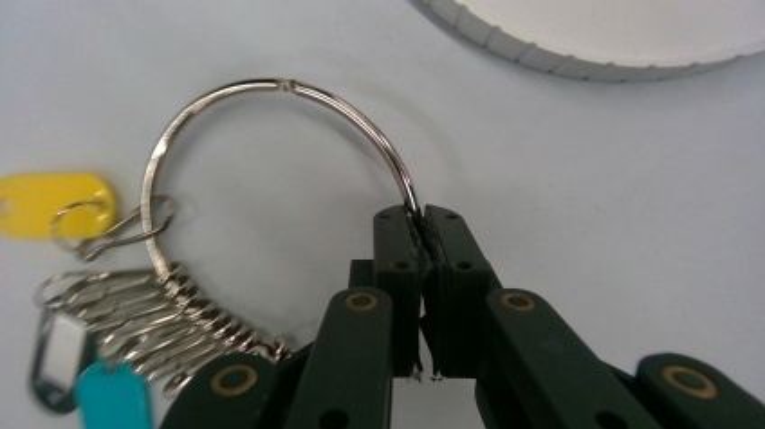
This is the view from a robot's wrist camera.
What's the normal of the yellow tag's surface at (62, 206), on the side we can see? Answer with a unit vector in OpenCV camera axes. [-0.13, 0.12, -0.98]
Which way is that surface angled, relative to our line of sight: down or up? down
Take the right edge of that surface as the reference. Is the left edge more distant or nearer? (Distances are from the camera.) more distant
